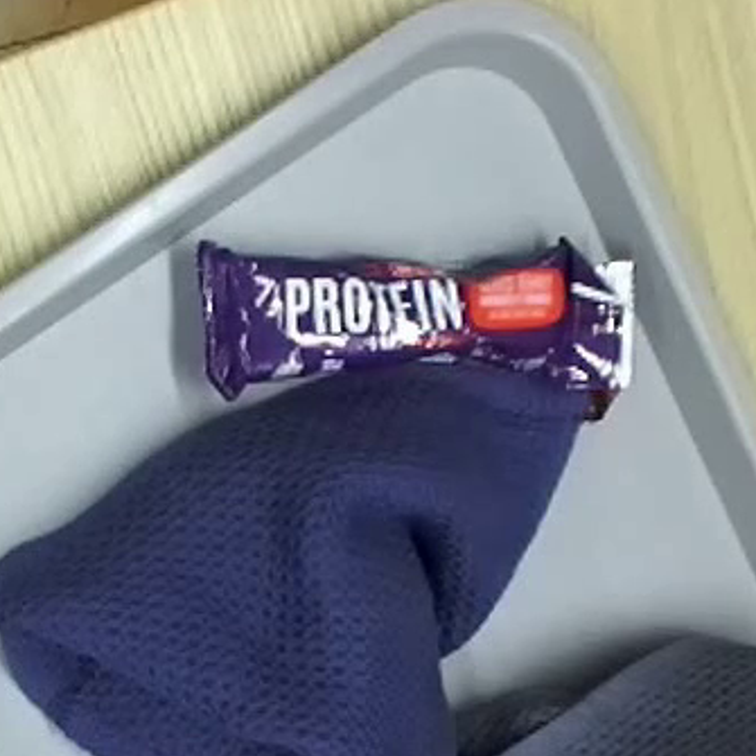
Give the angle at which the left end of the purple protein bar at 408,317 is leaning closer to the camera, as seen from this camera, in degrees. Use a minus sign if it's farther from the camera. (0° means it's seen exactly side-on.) 25
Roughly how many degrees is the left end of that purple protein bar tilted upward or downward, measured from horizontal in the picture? 0°
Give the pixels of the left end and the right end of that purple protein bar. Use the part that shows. 195,318 and 633,316
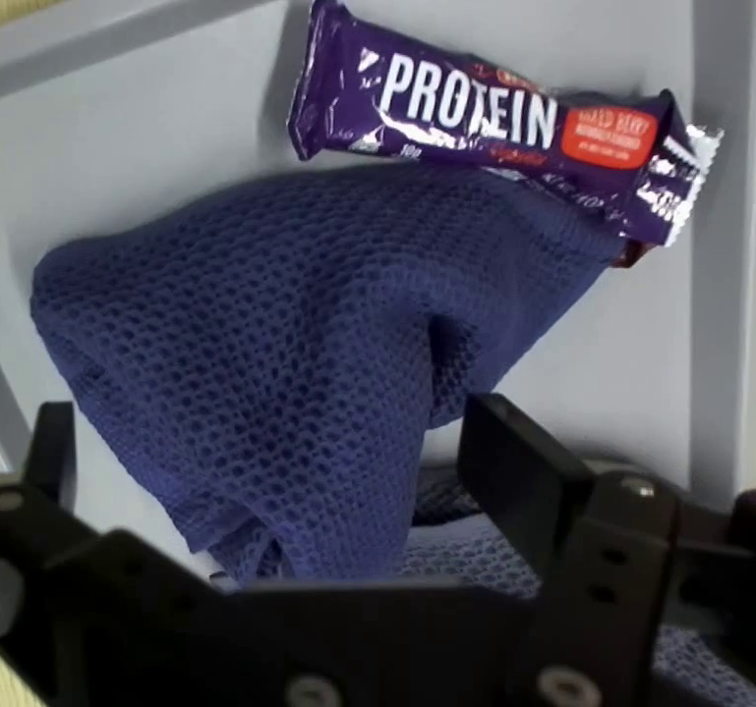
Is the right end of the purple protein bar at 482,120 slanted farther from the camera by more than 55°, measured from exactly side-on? no
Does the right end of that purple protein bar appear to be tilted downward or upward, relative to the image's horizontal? down
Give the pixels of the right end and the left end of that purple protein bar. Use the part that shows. 707,186 and 292,65
